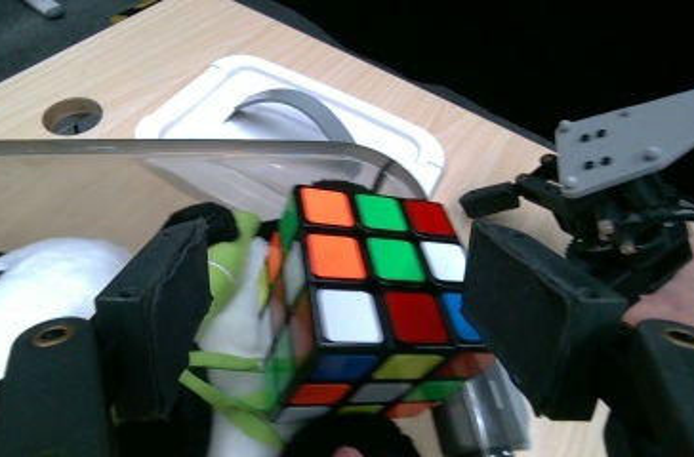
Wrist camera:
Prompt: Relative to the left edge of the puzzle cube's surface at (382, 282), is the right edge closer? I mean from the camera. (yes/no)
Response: no

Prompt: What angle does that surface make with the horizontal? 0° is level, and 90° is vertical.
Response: 10°

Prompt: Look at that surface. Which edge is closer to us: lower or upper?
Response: the lower edge

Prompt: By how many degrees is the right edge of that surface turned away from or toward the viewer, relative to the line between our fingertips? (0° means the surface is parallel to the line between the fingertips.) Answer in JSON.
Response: {"direction": "away", "degrees": 14}

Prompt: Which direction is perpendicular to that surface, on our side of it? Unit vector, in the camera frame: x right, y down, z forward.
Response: (0.32, -0.63, -0.71)

